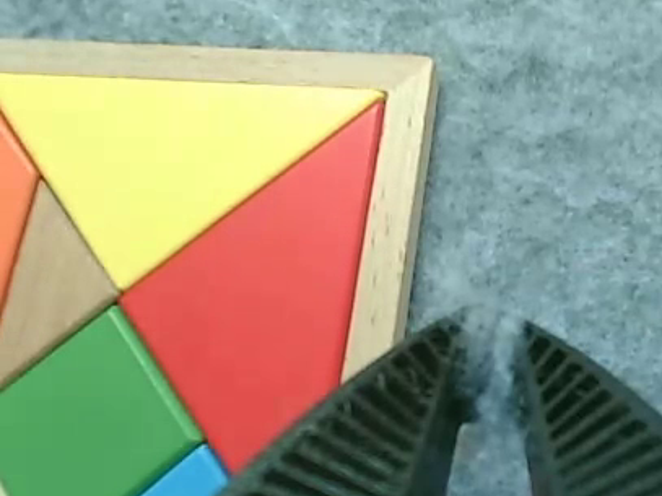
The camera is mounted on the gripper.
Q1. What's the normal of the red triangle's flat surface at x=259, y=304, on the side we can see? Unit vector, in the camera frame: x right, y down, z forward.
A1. [-0.29, -0.25, -0.92]

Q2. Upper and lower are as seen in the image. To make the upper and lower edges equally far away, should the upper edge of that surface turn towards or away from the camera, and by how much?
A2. Turn it 11 deg towards the camera

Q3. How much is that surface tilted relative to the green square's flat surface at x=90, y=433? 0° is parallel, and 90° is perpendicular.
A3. 1 deg

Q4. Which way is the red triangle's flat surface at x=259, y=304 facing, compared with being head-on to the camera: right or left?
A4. Left

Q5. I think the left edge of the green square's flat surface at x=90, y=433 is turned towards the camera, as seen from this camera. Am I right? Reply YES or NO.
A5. NO

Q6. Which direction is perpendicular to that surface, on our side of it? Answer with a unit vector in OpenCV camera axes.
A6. [-0.30, -0.25, -0.92]

